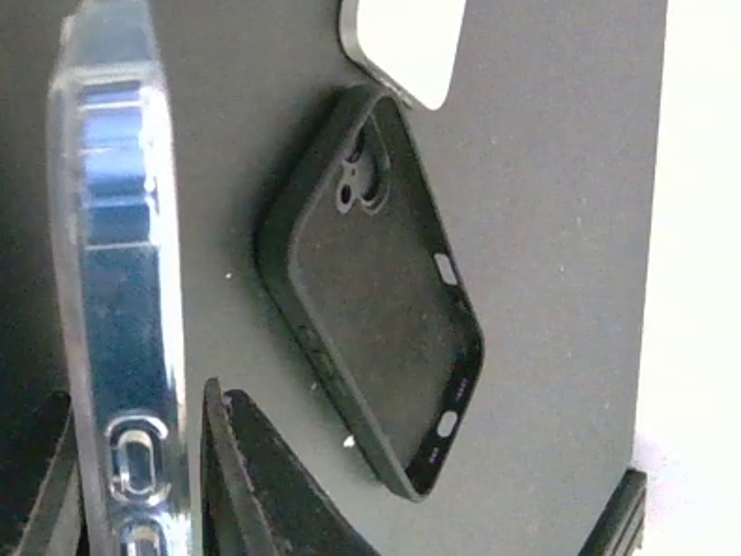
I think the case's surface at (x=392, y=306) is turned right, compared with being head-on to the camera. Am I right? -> yep
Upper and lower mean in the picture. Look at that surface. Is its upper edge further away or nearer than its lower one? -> nearer
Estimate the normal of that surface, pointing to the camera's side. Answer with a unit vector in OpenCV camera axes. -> [0.86, 0.19, -0.47]
